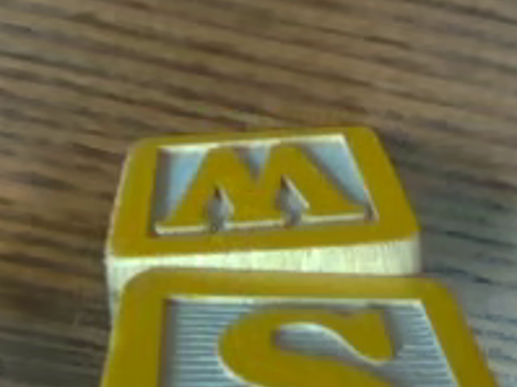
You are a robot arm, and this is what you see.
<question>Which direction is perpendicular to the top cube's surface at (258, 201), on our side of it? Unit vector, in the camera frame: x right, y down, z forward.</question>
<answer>(-0.06, -0.85, -0.53)</answer>
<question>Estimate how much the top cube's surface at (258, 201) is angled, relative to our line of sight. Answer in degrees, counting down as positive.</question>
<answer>-58</answer>
